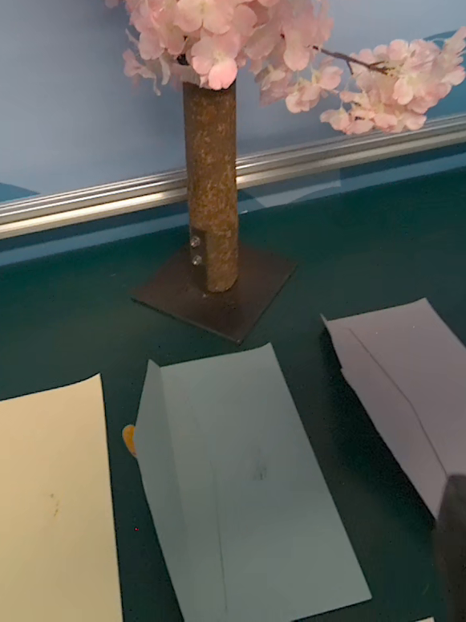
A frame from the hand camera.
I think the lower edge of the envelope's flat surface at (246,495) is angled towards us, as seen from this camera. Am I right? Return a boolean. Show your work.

Normal (right, down, forward): [-0.02, -0.72, -0.69]
Result: True

